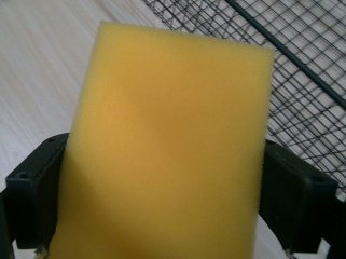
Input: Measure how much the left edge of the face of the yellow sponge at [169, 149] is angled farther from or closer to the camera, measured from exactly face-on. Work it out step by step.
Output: Normal (right, down, forward): x=0.13, y=-0.09, z=-0.99
Result: 7 deg closer
